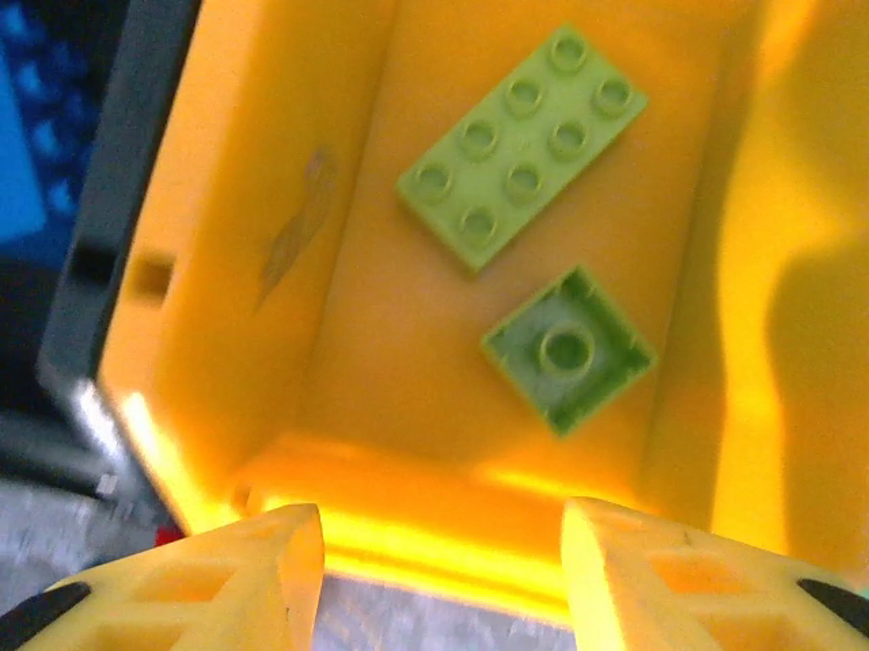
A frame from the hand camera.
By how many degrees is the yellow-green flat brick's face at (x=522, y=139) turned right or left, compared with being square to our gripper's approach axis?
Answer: 0 deg
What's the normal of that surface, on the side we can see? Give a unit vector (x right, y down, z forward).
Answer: [-0.02, -0.06, -1.00]
